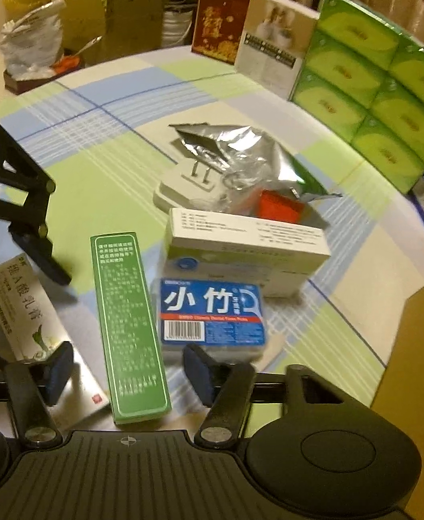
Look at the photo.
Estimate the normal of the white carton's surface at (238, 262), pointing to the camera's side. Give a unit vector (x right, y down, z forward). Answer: x=0.11, y=0.81, z=-0.58
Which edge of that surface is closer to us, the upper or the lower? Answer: Upper.
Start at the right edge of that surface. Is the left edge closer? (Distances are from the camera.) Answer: Yes.
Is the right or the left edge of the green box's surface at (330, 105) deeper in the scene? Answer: Left.
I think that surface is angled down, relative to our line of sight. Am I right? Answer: Yes.
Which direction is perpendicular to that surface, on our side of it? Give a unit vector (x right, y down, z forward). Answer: x=-0.66, y=0.52, z=-0.54
